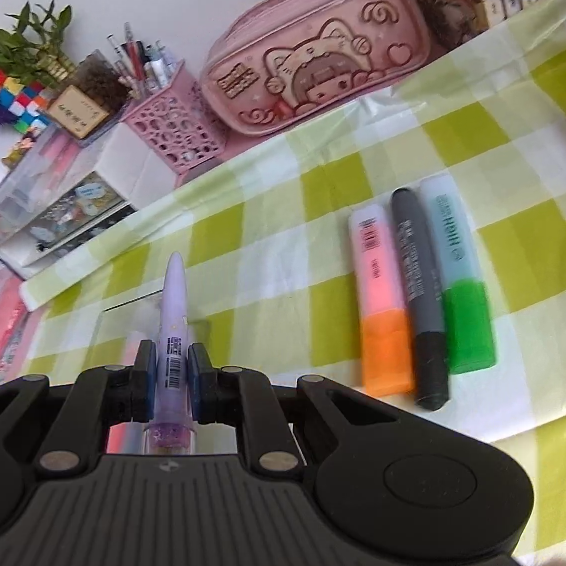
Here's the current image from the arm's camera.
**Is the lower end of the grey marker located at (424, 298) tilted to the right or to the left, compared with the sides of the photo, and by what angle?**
To the right by 8°

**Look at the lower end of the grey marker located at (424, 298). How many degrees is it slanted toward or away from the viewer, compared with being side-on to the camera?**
Toward the viewer by 34°

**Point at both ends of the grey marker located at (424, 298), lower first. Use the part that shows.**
(432, 411) and (401, 187)

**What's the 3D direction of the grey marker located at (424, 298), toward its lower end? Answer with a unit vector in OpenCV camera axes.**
x=-0.07, y=0.82, z=-0.56

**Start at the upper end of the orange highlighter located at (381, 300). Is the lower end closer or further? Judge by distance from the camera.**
Closer

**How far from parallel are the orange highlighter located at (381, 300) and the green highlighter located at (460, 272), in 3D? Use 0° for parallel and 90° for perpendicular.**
4°

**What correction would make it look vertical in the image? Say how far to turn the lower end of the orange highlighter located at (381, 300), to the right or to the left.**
Turn it to the left by 6°

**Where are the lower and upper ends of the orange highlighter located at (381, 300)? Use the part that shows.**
(387, 396) and (365, 205)

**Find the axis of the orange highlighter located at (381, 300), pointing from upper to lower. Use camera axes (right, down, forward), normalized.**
x=-0.04, y=0.81, z=-0.58

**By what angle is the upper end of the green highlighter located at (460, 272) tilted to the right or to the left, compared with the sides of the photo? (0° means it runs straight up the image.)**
To the left by 12°

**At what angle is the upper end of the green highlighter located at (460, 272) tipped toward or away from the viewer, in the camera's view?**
Away from the viewer by 36°

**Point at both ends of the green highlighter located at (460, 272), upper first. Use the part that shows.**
(434, 175) and (474, 371)

